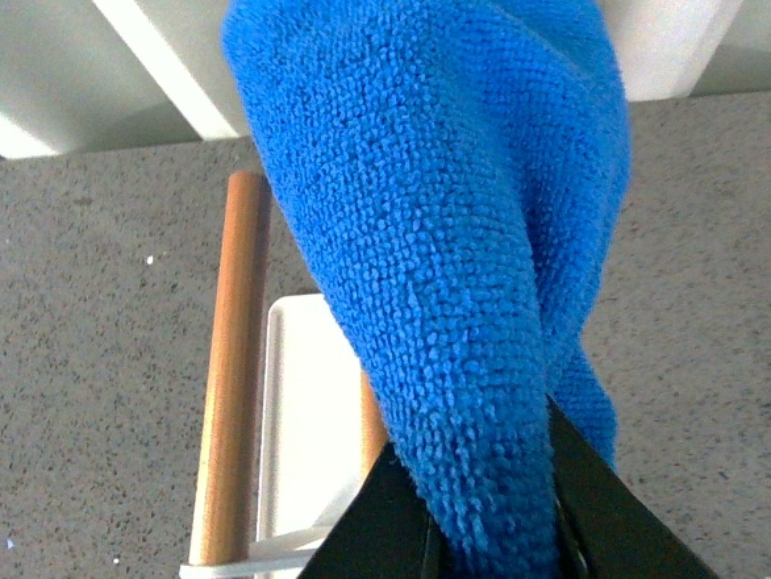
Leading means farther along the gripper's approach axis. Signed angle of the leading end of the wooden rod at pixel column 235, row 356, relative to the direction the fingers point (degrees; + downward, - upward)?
-35
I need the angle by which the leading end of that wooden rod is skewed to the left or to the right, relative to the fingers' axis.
5 degrees left
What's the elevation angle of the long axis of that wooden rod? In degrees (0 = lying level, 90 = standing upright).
0 degrees
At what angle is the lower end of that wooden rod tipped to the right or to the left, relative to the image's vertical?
5 degrees left
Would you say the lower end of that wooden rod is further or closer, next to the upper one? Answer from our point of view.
closer
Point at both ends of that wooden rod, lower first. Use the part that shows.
column 217, row 564 and column 251, row 172
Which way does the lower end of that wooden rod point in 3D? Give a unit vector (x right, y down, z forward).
x=0.04, y=0.92, z=-0.40
